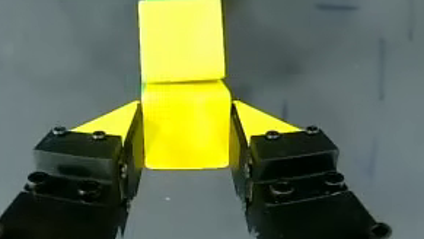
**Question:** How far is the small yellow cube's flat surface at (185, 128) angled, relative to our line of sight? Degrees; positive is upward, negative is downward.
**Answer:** -15

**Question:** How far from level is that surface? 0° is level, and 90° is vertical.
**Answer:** 3°.

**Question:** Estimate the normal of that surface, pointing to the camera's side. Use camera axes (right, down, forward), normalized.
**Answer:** [0.07, 0.23, -0.97]

